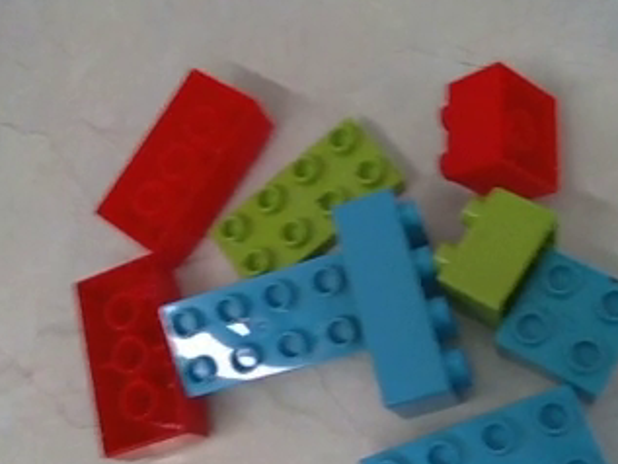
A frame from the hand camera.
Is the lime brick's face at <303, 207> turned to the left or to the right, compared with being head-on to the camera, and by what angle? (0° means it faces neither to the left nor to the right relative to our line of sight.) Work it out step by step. Normal (right, down, forward): (-0.30, -0.33, -0.90)
Result: Left by 19°.
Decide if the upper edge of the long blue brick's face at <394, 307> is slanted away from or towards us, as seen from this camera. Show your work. Normal (right, down, forward): (-0.29, -0.33, -0.90)
Result: Away.
